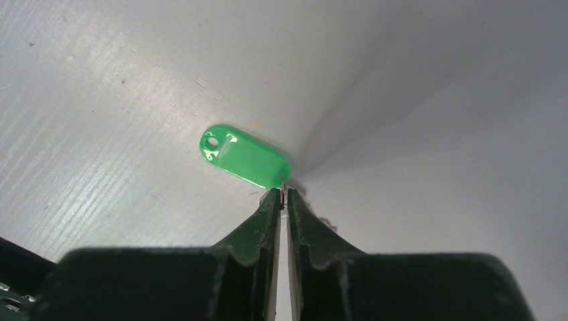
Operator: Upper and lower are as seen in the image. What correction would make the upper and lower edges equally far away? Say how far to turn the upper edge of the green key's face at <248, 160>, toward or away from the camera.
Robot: Turn it away from the camera by 29 degrees
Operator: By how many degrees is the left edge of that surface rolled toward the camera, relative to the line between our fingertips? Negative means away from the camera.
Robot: 3
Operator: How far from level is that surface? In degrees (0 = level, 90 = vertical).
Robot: 1 degree
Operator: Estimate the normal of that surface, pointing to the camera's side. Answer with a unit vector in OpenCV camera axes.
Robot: (0.05, 0.49, -0.87)
